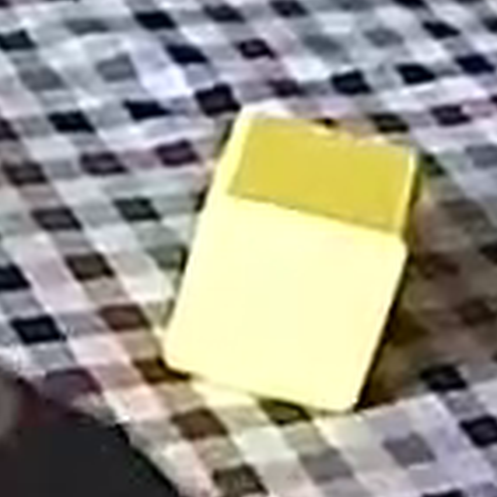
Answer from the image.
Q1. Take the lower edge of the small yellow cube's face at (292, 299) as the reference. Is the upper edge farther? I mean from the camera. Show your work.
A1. Normal (right, down, forward): (-0.17, 0.48, -0.86)
Result: No.

